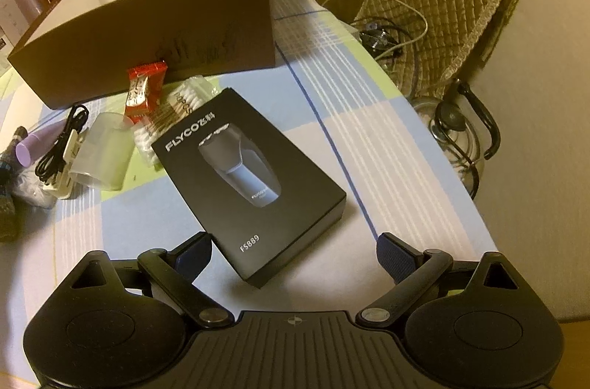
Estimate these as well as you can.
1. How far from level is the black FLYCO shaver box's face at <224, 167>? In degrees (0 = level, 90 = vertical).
2 degrees
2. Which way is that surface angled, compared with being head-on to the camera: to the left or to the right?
Left
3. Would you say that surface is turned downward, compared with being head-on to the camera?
No
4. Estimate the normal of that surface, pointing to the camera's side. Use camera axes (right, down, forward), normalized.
[-0.07, -0.38, -0.92]
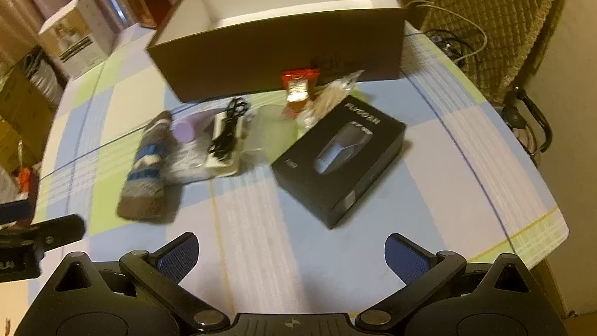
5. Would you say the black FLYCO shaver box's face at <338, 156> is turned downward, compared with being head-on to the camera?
No
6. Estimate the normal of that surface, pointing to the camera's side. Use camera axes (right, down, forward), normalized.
[-0.16, -0.49, -0.86]
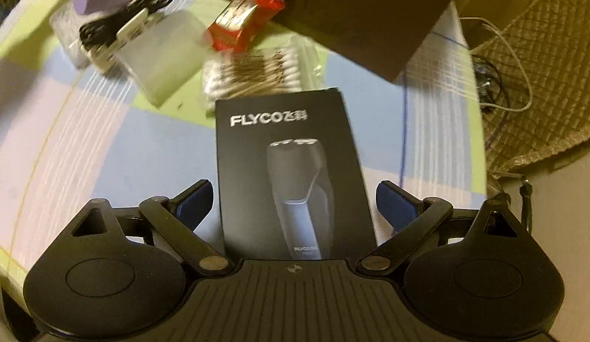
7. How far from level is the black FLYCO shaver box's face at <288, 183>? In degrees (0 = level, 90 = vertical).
2 degrees
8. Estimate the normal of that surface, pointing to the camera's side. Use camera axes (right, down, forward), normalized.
[0.09, -0.28, -0.96]
